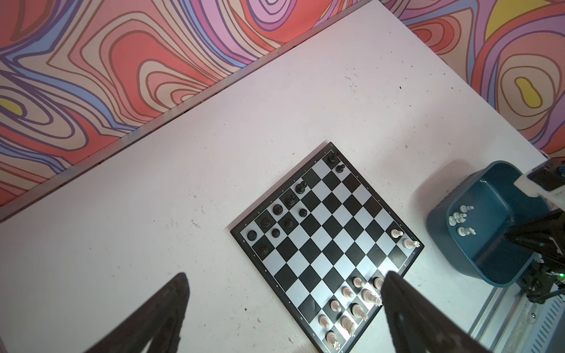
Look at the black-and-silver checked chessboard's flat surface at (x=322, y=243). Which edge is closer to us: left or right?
left

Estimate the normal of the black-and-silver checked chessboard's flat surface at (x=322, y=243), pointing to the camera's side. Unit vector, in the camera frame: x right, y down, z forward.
x=0.12, y=-0.28, z=-0.95

